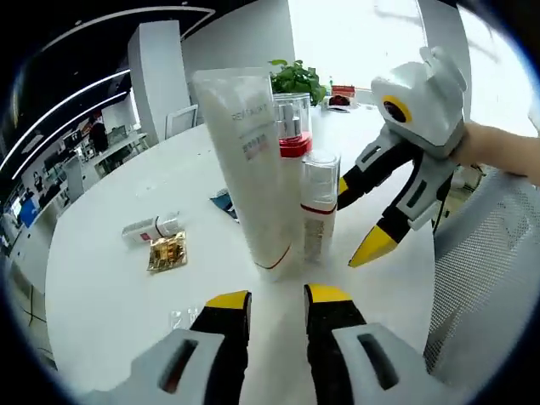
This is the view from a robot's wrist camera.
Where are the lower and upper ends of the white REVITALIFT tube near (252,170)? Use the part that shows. (280,278) and (228,62)
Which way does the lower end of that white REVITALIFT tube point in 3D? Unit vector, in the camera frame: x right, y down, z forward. x=0.17, y=0.79, z=0.58
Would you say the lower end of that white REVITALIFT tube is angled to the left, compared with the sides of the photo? No.
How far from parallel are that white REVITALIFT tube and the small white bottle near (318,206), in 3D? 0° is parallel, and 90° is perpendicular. 4°.
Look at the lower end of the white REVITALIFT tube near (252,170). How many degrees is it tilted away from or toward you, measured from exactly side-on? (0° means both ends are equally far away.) Away from me by 37°.
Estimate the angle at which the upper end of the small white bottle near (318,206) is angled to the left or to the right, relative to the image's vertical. To the right by 3°.
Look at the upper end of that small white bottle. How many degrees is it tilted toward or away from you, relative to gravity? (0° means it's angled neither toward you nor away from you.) Away from me by 2°.
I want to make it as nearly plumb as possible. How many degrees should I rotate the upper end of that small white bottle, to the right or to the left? Turn it to the right by 1°.
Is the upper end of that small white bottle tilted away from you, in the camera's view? No.
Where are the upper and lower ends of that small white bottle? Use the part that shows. (320,150) and (314,262)
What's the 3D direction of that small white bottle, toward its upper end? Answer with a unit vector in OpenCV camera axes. x=-0.11, y=-0.81, z=-0.57
